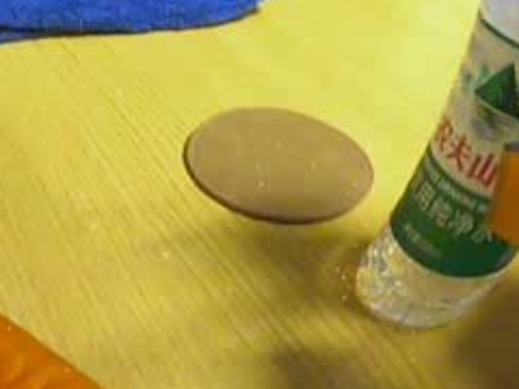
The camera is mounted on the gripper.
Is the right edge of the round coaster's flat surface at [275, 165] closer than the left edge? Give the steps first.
Normal (right, down, forward): (0.29, -0.74, -0.61)
Result: nope
